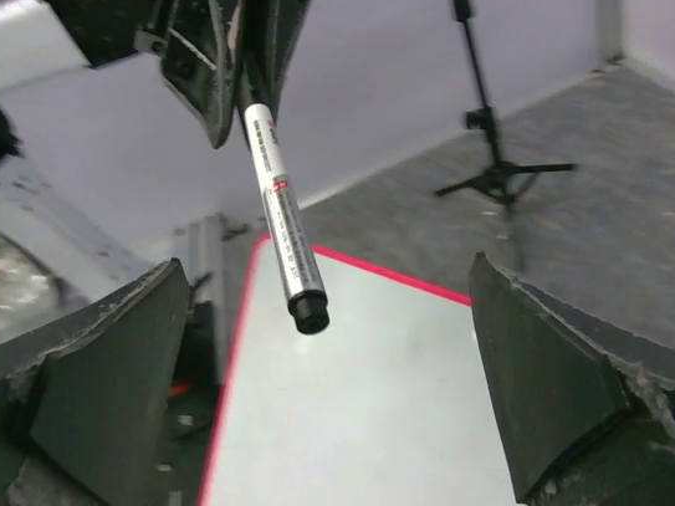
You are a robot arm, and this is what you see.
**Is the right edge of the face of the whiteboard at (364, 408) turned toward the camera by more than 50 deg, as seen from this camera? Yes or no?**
No.

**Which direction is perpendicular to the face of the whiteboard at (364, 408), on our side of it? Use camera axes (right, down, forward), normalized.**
x=-0.65, y=-0.05, z=-0.75

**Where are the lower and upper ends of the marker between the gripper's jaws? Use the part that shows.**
(316, 333) and (251, 105)

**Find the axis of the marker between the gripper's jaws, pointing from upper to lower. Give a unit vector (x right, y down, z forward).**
x=0.26, y=0.69, z=-0.67

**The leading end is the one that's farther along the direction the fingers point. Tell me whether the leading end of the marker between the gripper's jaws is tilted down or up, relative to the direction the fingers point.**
Down.

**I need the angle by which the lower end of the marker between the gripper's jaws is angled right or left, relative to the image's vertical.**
Right by 16 deg.

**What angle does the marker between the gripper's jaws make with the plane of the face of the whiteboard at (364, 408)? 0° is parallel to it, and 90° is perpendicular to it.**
18 deg.

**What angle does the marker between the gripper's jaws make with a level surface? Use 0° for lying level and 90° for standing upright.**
6 deg.

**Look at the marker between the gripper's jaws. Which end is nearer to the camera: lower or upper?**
Lower.

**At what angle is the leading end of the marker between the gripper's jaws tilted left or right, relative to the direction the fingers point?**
Left by 15 deg.

